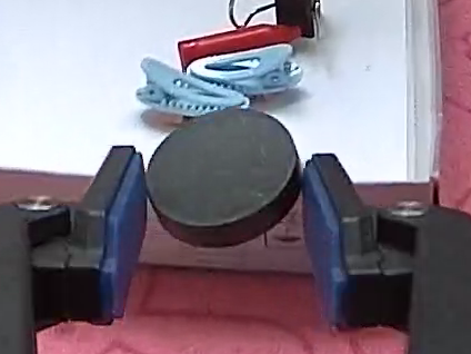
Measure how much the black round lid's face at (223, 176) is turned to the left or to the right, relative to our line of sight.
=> to the left by 11°
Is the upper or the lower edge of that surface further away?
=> the upper edge
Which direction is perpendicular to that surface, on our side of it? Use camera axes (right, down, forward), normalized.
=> (-0.14, -0.65, -0.75)
